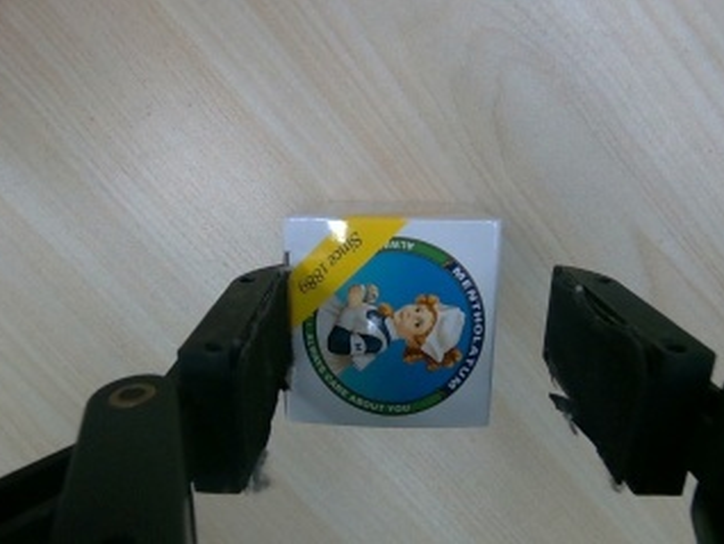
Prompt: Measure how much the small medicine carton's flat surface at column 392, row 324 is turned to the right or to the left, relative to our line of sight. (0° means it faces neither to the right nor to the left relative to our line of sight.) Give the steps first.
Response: Normal (right, down, forward): x=-0.11, y=0.20, z=-0.97
Result: 3° left

